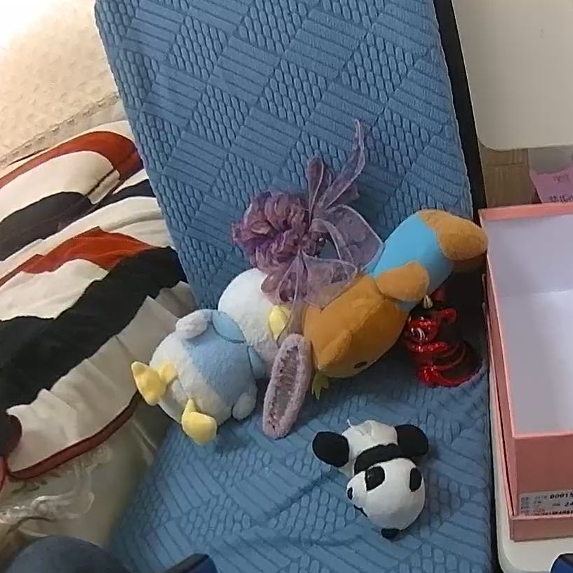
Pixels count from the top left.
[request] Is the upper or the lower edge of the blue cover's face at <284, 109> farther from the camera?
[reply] Lower
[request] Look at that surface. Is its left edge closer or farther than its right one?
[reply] Farther
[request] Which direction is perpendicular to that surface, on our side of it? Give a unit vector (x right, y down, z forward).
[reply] x=-0.32, y=0.47, z=-0.82
